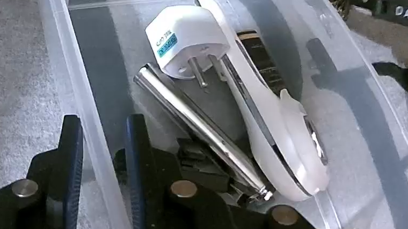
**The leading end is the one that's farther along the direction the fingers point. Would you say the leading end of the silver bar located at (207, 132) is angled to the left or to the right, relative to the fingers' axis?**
Left

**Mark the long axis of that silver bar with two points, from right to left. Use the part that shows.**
(272, 195) and (140, 68)

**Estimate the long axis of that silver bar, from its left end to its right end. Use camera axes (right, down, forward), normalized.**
[0.73, 0.69, -0.02]

